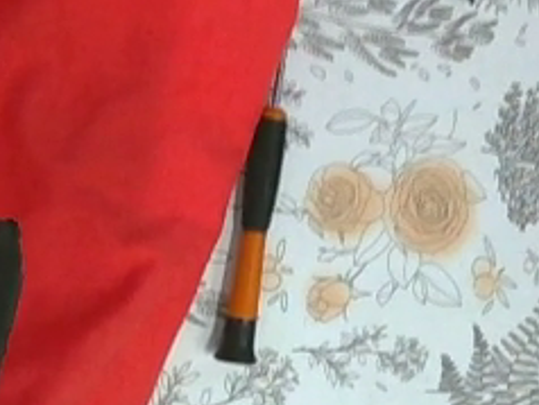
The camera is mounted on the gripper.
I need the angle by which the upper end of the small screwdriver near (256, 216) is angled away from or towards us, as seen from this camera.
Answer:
1° towards
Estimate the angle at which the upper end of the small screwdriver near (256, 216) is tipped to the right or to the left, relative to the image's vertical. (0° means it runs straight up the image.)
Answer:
9° right
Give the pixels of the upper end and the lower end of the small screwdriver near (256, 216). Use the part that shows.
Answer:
(279, 73) and (233, 363)
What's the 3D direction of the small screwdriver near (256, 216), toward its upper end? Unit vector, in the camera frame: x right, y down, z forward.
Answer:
x=0.16, y=-0.99, z=0.00
